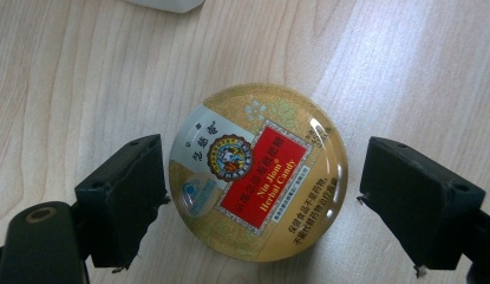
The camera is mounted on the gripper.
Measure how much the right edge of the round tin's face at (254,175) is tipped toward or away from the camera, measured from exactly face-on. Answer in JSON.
{"direction": "toward", "degrees": 2}

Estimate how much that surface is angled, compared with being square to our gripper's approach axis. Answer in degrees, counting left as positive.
5

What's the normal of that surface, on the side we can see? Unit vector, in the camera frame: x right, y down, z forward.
x=-0.07, y=0.04, z=-1.00

